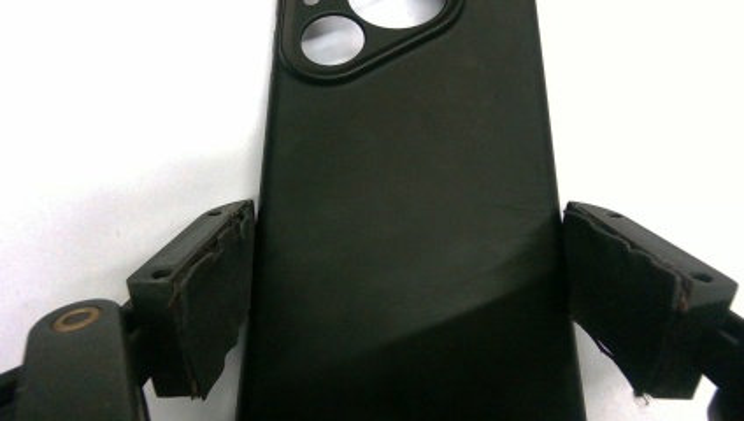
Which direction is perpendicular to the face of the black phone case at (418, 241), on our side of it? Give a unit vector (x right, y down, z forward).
x=-0.03, y=-0.22, z=-0.97

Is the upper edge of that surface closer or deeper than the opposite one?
Deeper

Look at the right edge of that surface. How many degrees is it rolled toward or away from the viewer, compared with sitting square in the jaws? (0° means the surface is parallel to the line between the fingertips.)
2 degrees toward

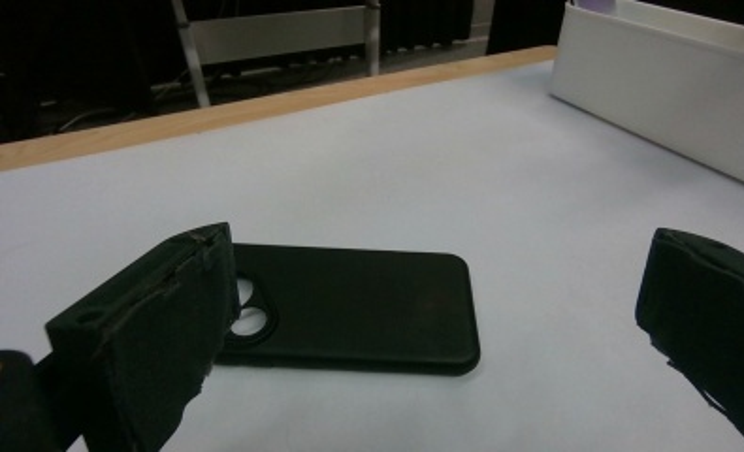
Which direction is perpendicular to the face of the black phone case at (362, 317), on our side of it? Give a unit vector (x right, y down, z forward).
x=0.02, y=-0.76, z=-0.65

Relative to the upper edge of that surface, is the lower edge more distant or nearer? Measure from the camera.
Nearer

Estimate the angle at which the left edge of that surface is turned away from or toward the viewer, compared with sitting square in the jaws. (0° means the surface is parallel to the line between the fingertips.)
3 degrees toward

